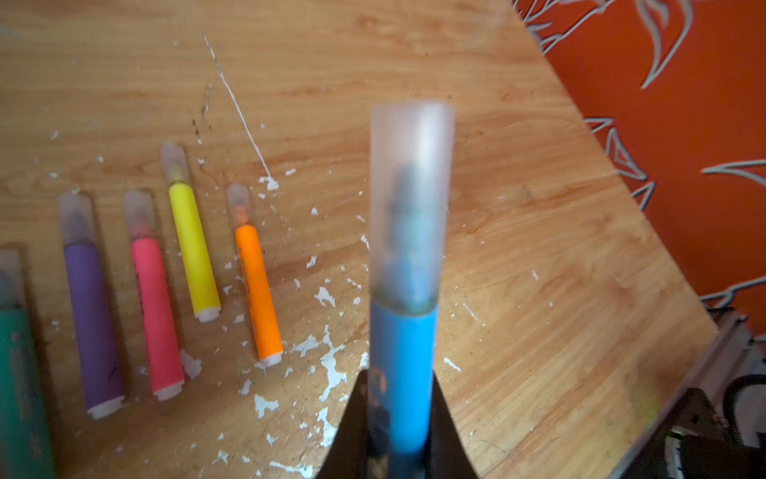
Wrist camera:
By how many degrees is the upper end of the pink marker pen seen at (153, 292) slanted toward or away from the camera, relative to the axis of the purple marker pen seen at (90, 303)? 2° toward
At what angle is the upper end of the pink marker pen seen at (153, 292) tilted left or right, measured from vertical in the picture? 10° left
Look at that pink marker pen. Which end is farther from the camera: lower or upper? Upper
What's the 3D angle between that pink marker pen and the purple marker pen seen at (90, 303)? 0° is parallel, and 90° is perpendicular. 2°
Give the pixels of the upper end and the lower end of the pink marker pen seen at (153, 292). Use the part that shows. (135, 190) and (171, 397)
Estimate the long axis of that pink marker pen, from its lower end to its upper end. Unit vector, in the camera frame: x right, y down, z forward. (-0.38, -0.90, 0.21)
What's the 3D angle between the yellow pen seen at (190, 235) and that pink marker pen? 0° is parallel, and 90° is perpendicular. 1°
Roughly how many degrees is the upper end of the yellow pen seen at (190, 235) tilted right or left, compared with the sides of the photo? 13° left
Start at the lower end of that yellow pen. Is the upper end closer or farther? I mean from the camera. Farther
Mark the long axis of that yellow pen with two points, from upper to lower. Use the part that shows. (169, 143) and (210, 320)
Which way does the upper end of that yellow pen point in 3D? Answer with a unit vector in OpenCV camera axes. (-0.38, -0.90, 0.20)
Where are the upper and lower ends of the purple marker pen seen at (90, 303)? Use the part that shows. (74, 193) and (106, 416)
